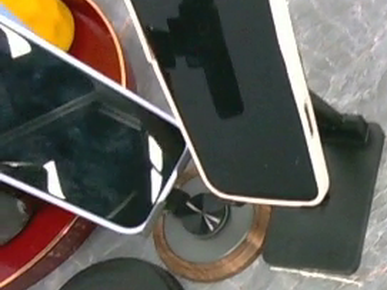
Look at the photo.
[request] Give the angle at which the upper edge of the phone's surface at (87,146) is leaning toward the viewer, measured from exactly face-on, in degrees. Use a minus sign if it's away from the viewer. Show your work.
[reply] Normal (right, down, forward): [0.22, -0.07, -0.97]
Result: -3
